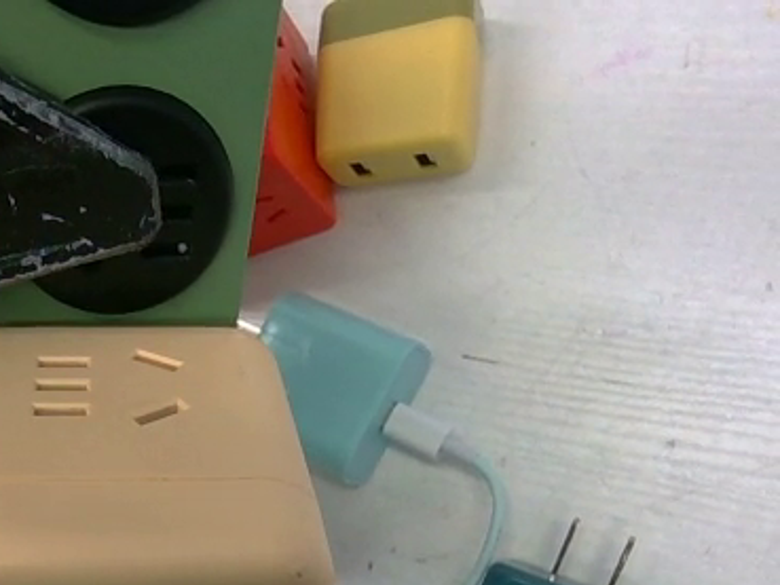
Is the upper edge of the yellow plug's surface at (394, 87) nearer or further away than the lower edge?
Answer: further away
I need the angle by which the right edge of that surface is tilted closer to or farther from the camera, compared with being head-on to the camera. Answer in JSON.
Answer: {"direction": "closer", "degrees": 14}
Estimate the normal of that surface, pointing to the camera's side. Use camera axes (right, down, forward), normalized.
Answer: x=-0.20, y=-0.20, z=-0.96
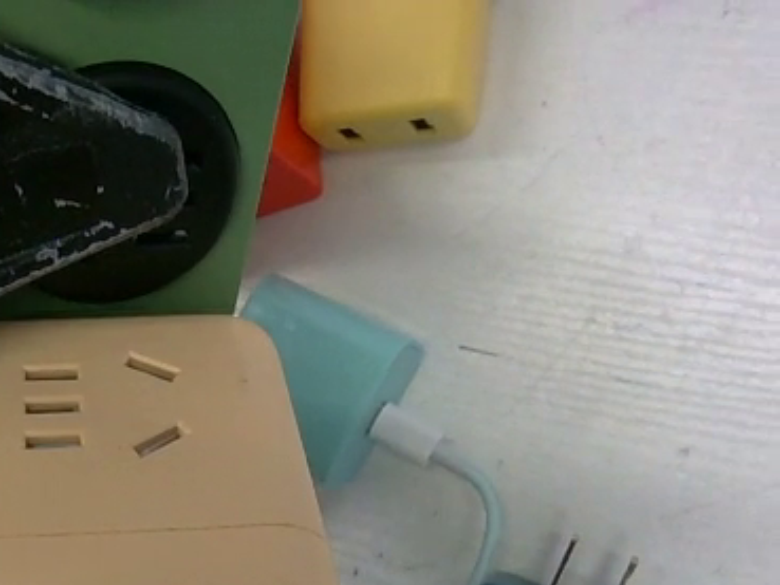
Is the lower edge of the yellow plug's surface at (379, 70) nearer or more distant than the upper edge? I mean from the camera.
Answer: nearer
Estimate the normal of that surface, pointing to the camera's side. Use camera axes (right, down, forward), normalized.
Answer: x=-0.20, y=-0.09, z=-0.98
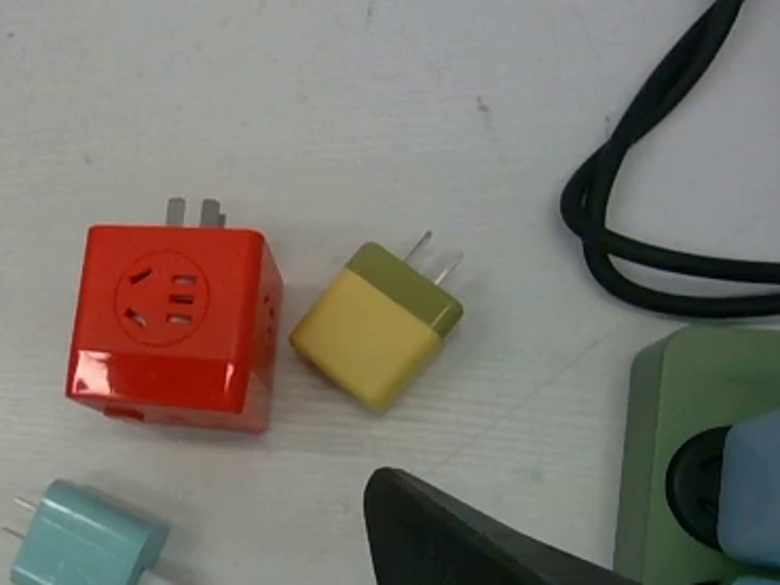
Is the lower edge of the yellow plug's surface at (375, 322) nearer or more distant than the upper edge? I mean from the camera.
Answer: nearer
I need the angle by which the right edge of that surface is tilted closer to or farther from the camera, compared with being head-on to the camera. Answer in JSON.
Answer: {"direction": "none", "degrees": 0}
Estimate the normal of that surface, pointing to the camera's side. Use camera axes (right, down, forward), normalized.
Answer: x=0.02, y=-0.27, z=-0.96
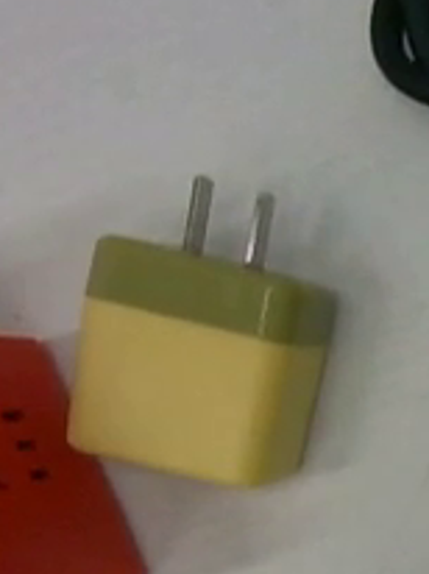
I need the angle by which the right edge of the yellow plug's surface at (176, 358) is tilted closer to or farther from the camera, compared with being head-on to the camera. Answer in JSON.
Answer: {"direction": "closer", "degrees": 25}
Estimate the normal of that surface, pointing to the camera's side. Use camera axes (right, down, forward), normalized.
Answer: x=-0.39, y=-0.07, z=-0.92
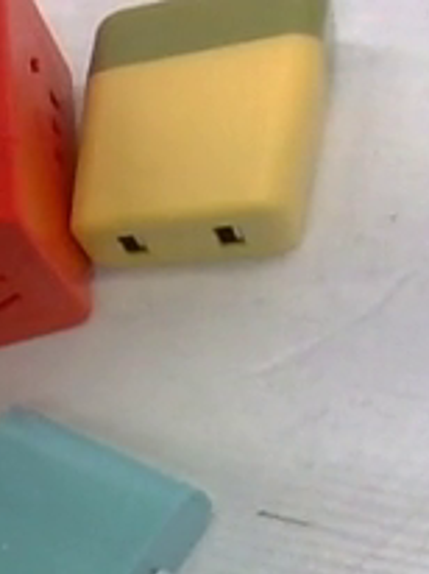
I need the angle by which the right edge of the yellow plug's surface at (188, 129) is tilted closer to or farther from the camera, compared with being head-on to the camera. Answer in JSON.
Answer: {"direction": "closer", "degrees": 11}
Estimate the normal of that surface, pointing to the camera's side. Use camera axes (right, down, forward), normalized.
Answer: x=-0.14, y=-0.31, z=-0.94
